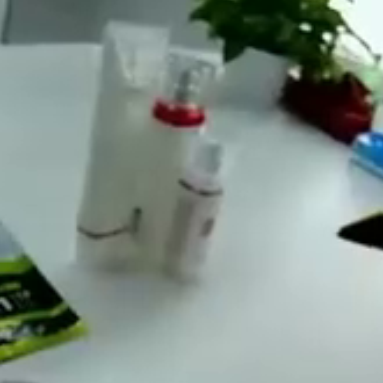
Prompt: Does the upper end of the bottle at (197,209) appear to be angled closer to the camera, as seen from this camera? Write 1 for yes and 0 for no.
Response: 1

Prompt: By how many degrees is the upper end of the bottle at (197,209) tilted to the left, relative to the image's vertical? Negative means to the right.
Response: -13

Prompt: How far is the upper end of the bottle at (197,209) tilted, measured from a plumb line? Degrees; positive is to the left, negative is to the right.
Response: 3

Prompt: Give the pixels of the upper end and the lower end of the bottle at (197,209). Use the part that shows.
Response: (212,139) and (180,279)

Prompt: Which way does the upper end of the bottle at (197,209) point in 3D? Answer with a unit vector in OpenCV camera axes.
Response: [0.20, -0.92, -0.33]

